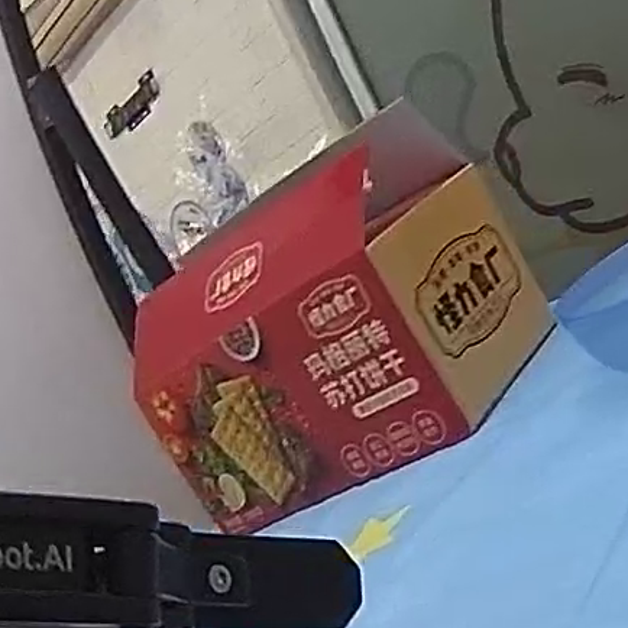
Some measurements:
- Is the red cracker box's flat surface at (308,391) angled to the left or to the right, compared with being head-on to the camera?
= left
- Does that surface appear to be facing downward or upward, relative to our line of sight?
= down
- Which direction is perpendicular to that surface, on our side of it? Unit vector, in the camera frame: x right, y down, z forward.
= x=-0.55, y=0.42, z=-0.72
